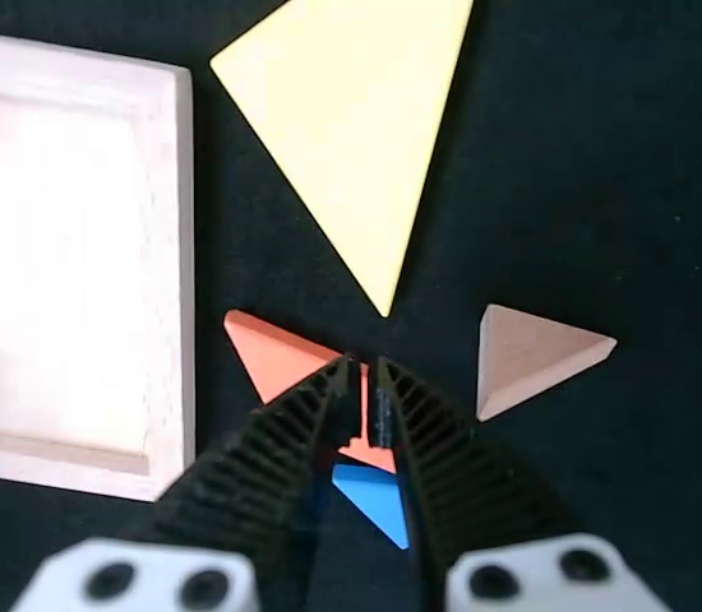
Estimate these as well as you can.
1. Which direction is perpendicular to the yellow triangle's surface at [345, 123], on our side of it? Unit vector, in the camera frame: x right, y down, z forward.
[-0.13, 0.45, -0.88]
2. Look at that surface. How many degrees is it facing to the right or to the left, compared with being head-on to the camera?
Left by 8°.
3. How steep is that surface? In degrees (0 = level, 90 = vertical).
2°.
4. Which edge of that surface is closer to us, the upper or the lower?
Upper.
